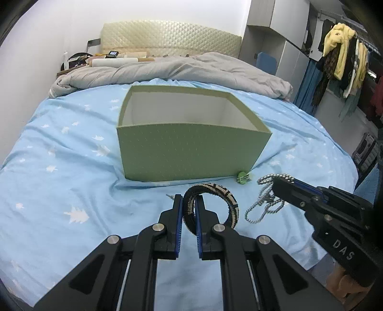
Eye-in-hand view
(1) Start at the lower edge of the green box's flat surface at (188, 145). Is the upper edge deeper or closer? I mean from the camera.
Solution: closer
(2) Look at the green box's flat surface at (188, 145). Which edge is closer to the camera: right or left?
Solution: the left edge
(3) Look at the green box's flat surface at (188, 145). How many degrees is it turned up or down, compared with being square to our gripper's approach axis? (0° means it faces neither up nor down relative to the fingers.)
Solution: down by 28°
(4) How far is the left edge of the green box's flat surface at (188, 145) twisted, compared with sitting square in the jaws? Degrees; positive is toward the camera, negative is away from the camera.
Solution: 12
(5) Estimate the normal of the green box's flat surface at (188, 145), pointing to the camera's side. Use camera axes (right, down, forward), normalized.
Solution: [0.24, 0.65, -0.73]
